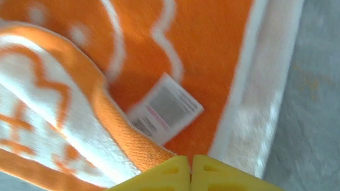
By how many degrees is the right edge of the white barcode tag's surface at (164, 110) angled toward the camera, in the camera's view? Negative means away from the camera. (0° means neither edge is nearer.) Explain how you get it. Normal (right, down, forward): x=-0.29, y=0.03, z=-0.96
Result: 18
